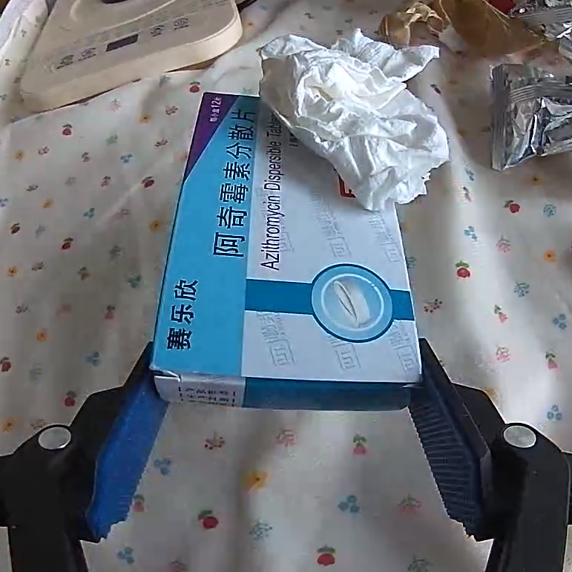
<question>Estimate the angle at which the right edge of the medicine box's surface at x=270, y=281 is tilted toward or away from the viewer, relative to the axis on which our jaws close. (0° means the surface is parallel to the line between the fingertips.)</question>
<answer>6° away.</answer>
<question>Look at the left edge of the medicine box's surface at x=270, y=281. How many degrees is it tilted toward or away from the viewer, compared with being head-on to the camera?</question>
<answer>6° toward.</answer>
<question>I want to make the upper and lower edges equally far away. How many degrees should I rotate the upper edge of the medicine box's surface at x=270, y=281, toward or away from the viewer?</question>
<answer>Turn it 31° toward the viewer.</answer>
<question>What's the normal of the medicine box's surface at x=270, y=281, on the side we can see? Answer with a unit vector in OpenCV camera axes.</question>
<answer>[0.12, -0.50, -0.86]</answer>
